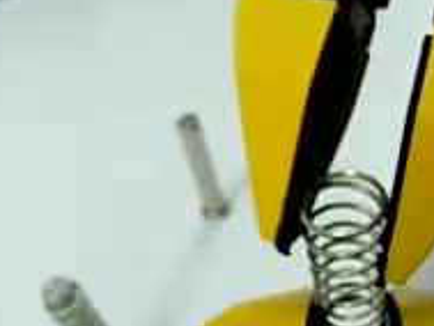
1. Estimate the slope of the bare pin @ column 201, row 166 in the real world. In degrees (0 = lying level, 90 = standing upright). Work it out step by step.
Ends: upper column 185, row 113; lower column 219, row 219
Axis, lower to upper (right, down, forward): [-0.23, -0.78, -0.58]
Up: [-0.23, -0.79, -0.58]
Result: 90°
